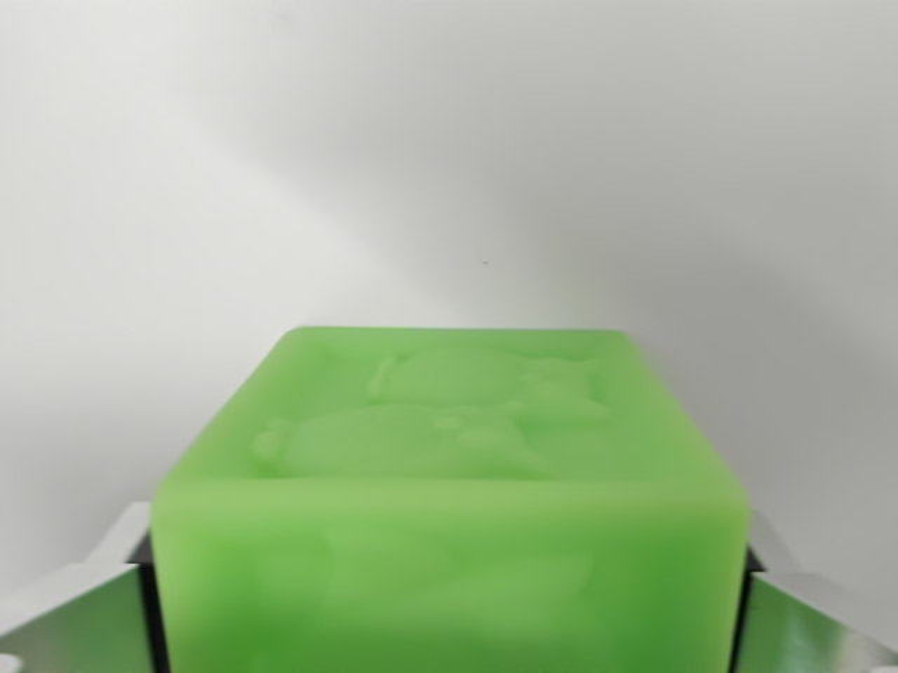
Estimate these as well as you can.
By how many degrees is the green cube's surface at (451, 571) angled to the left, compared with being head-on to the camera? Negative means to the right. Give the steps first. Normal (right, down, forward): (0.00, 0.34, -0.94)
Result: 0
